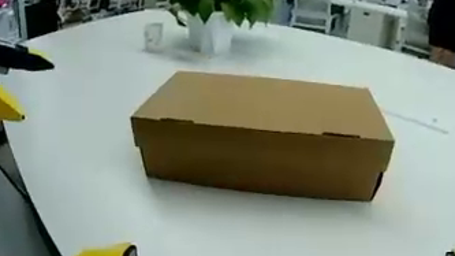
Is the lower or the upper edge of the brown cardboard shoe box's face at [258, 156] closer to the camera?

the upper edge

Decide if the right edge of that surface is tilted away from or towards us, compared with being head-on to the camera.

towards us

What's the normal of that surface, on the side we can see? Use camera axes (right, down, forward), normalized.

(-0.23, 0.52, -0.82)

